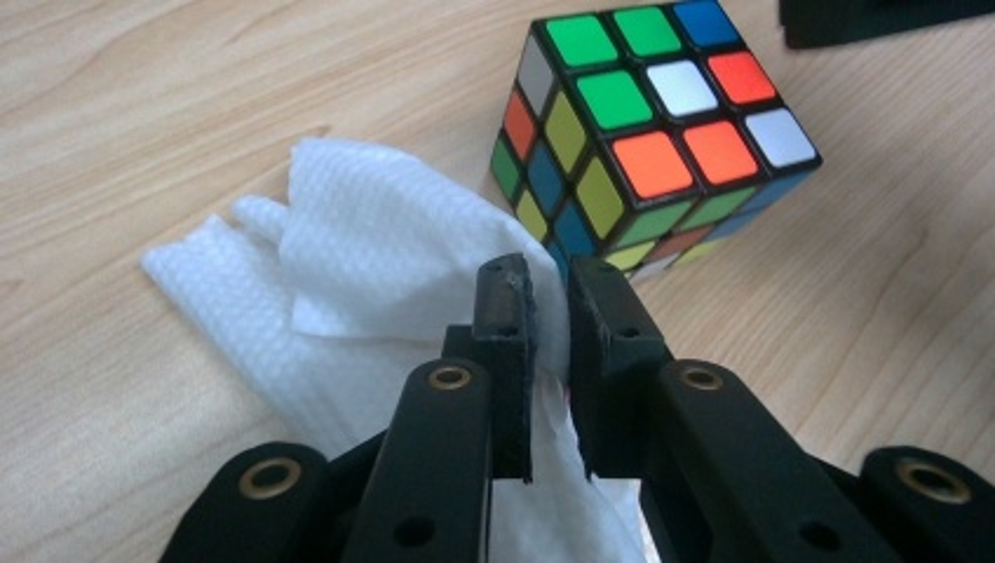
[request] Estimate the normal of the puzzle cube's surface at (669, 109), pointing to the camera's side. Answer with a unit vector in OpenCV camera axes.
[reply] x=0.16, y=-0.35, z=-0.92
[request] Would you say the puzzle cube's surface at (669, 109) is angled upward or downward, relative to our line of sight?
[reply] Up.
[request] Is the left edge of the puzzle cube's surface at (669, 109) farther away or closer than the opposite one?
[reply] Closer.
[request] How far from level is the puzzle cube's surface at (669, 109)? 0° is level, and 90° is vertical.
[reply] 2 deg.
